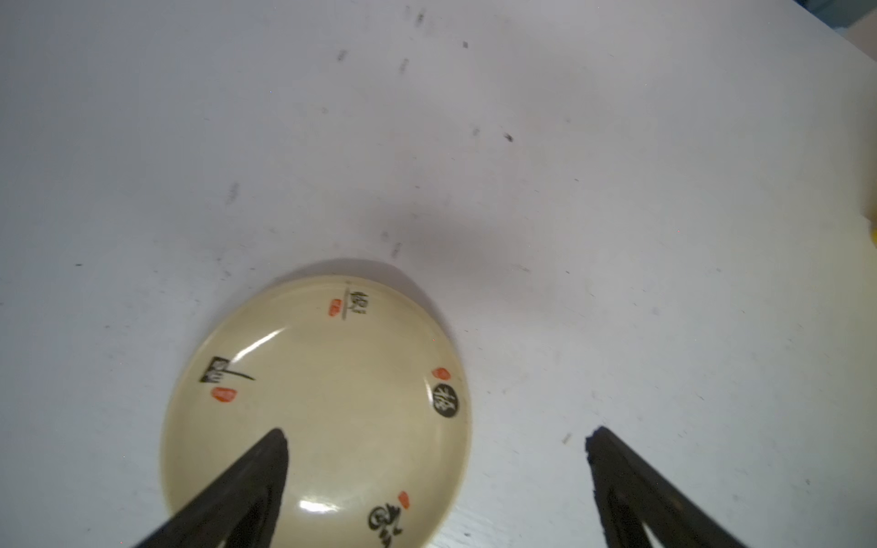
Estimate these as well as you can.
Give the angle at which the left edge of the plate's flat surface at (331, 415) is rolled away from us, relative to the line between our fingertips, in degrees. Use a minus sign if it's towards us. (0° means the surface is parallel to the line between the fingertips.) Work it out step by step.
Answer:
Normal (right, down, forward): x=0.19, y=-0.09, z=-0.98
Line between the fingertips: x=1.00, y=0.00, z=0.01
Result: -11
